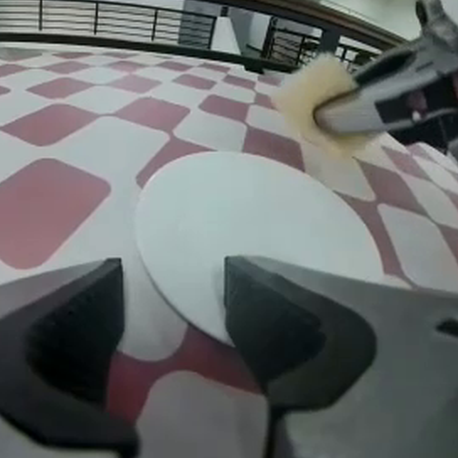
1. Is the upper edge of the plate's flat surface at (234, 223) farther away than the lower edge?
Yes
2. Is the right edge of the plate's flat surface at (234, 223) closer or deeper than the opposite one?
Deeper
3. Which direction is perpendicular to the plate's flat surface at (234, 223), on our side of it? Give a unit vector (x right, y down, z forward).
(0.27, -0.66, -0.70)
